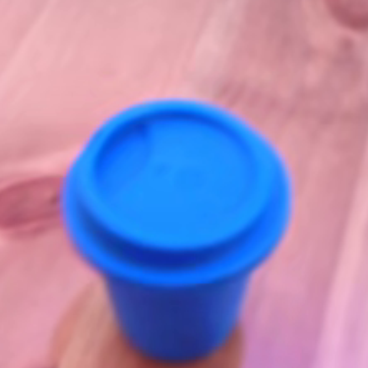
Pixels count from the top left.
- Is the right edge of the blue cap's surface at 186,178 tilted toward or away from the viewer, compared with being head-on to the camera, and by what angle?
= away from the viewer by 1 deg
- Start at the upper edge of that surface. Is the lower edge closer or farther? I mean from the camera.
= closer
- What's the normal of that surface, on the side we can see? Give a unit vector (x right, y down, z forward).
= (0.01, -0.64, -0.77)
